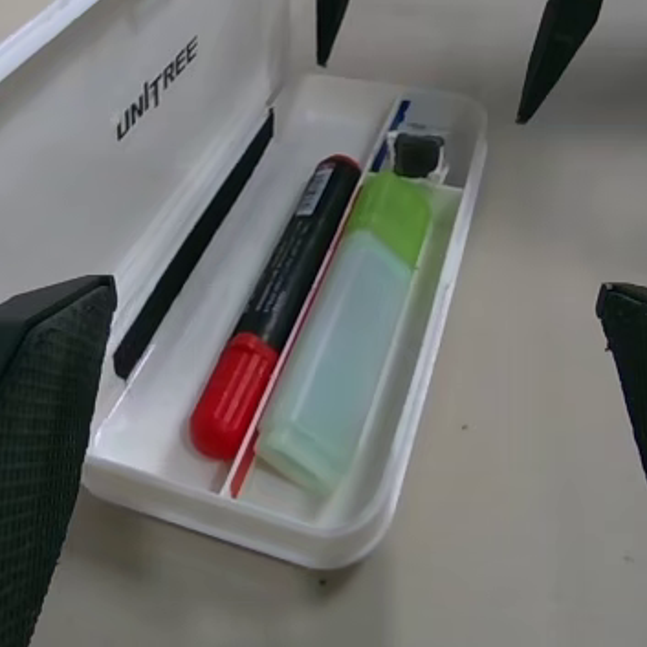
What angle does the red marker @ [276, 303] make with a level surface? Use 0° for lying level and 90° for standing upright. 2°.
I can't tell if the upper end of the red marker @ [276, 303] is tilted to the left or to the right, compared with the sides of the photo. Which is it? To the right.
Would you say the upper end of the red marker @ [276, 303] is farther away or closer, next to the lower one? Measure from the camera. Farther away.
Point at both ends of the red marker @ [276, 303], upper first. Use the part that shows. [343, 155] and [206, 455]
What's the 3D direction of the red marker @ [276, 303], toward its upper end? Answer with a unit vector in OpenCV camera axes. x=0.30, y=-0.76, z=0.58
